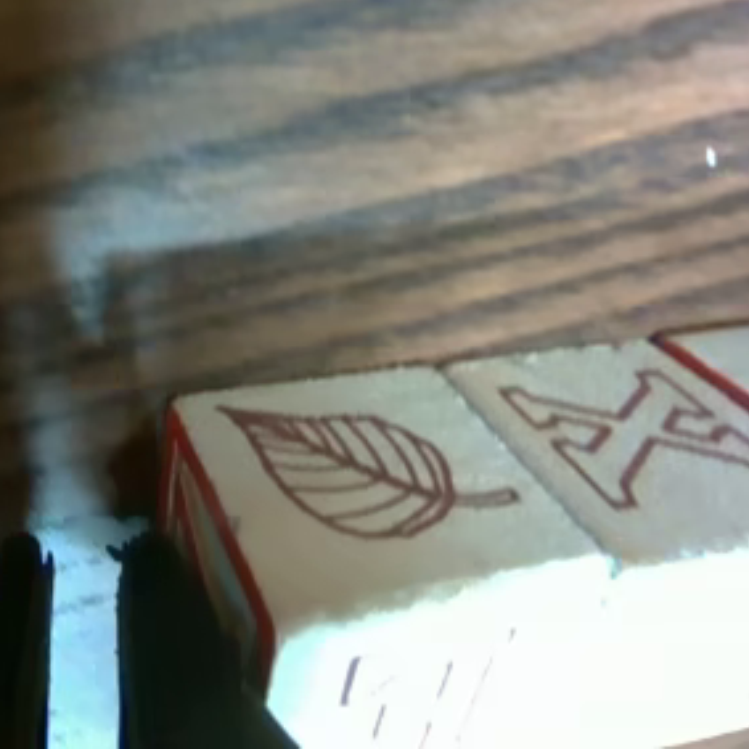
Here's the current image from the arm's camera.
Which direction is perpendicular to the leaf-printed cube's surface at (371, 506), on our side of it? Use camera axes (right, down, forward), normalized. x=0.22, y=-0.76, z=-0.61
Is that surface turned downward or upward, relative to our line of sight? Upward
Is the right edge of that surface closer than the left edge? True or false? False
